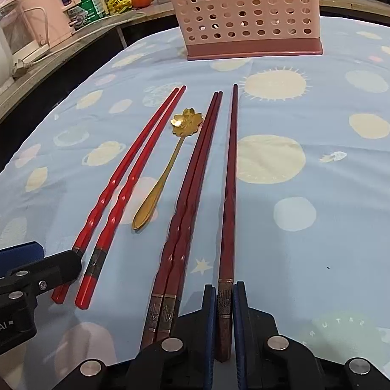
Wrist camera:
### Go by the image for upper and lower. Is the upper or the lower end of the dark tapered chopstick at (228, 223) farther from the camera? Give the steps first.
Ends: lower (221, 362); upper (236, 84)
Axis, upper to lower (right, down, forward): [-0.12, 0.76, -0.63]
Result: Upper.

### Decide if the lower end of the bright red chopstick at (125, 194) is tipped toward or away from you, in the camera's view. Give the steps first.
Ends: lower (80, 308); upper (184, 85)
Axis, upper to lower (right, down, forward): [-0.23, 0.77, -0.59]
Result: Toward.

